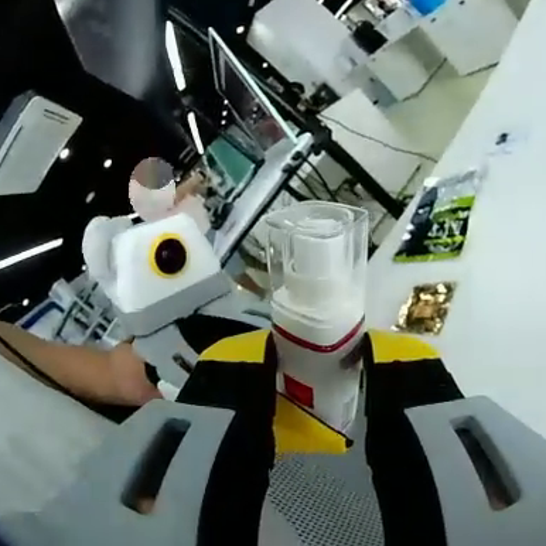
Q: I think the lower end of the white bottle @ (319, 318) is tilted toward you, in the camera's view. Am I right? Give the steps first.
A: Ends: lower (320, 433); upper (317, 201)
Axis, upper to lower (right, down, forward): (0.07, 0.88, 0.48)
Result: nope
